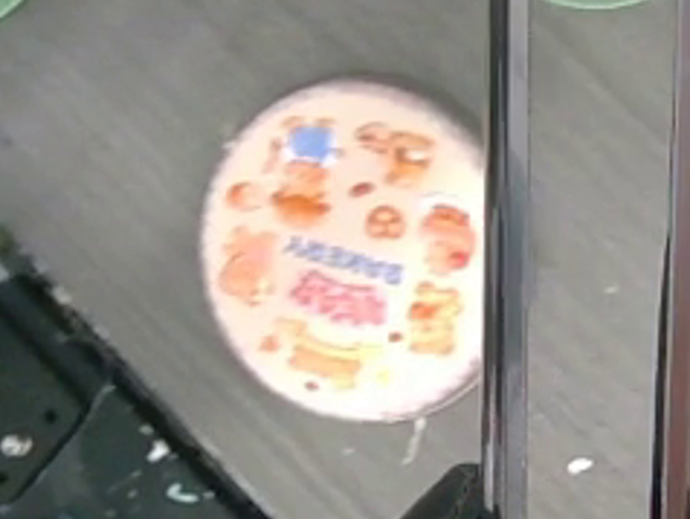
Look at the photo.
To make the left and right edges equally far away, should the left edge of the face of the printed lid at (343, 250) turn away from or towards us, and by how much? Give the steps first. Normal (right, down, forward): [-0.42, 0.07, -0.91]
Result: turn it towards us by 25°
